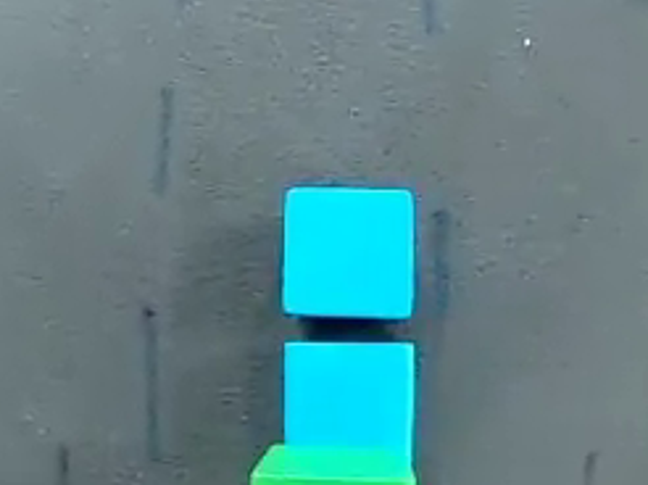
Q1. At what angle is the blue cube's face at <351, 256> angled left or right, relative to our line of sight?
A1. 2° left

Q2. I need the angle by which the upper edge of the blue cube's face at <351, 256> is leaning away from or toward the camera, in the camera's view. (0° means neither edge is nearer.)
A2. 8° away

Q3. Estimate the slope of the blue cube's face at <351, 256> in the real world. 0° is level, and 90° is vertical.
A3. 1°

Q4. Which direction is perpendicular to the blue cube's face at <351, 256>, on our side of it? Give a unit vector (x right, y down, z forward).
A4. [-0.09, -0.17, -0.98]

